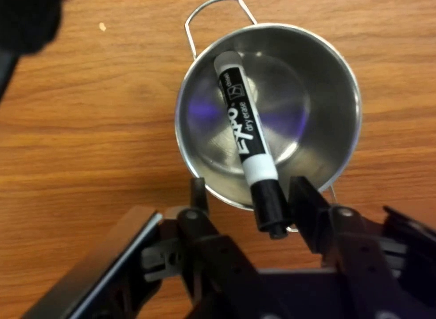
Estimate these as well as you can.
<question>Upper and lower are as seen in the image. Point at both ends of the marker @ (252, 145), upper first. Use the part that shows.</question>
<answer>(226, 51) and (278, 238)</answer>
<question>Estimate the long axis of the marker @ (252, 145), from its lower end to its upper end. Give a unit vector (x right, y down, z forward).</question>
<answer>(-0.20, -0.90, 0.39)</answer>
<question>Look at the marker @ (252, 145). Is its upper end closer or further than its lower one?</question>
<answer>Further</answer>
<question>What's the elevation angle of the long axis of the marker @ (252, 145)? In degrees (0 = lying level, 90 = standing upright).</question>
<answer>33°</answer>
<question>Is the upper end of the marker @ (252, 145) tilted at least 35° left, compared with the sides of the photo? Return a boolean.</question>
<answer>False</answer>
